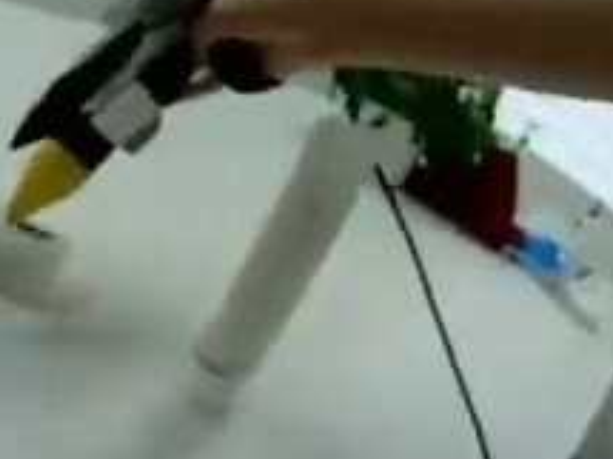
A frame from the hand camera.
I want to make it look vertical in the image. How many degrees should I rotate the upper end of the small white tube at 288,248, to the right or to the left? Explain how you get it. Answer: Ends: upper 358,119; lower 216,376
Result: turn it 29 degrees left
